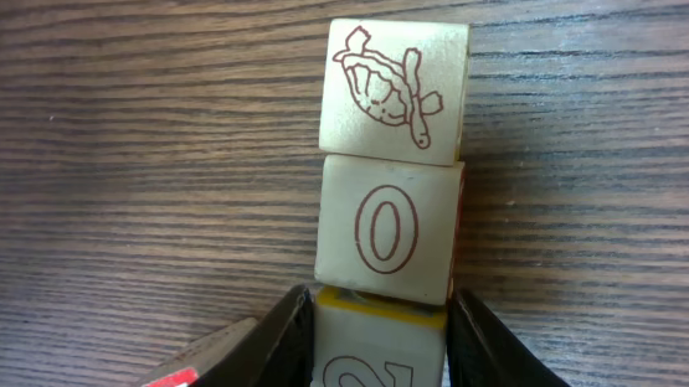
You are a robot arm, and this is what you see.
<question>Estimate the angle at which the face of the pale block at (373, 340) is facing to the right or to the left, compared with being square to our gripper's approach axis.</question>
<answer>14 deg to the left</answer>
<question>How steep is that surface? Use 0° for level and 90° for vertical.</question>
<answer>1 deg</answer>
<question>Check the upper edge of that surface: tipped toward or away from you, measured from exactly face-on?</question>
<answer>Toward me</answer>
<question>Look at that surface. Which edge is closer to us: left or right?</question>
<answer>The right edge</answer>
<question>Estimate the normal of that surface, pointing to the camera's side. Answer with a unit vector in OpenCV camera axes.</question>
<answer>x=-0.32, y=0.15, z=-0.93</answer>
